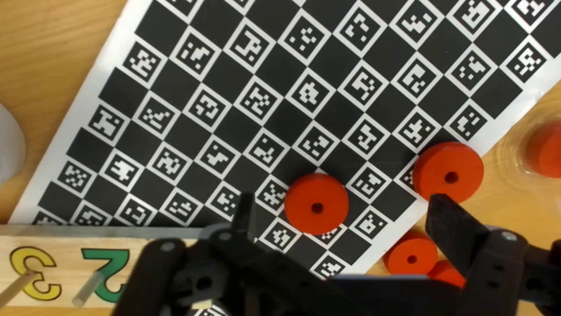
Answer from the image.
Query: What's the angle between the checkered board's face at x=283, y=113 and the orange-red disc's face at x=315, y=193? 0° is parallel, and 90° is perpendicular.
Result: 1 degree
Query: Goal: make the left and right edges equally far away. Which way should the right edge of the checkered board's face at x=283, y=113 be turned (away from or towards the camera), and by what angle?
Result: 0 degrees
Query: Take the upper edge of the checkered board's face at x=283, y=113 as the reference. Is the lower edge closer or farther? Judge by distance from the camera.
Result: Farther
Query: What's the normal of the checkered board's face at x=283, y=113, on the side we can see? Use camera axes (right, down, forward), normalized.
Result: [0.00, 0.32, -0.95]
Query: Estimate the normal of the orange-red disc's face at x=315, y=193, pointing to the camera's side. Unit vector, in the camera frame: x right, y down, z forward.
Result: [0.01, 0.31, -0.95]
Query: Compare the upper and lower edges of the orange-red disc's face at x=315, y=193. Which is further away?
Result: Lower
